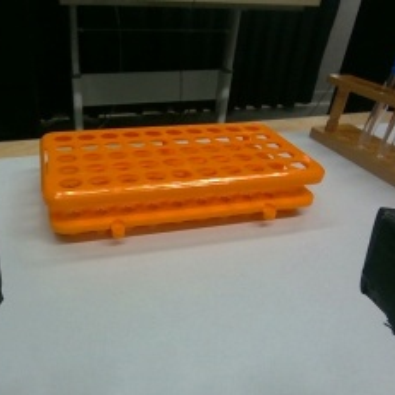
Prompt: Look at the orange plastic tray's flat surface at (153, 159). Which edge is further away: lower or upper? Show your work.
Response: Normal (right, down, forward): [0.12, -0.85, -0.52]
Result: Upper

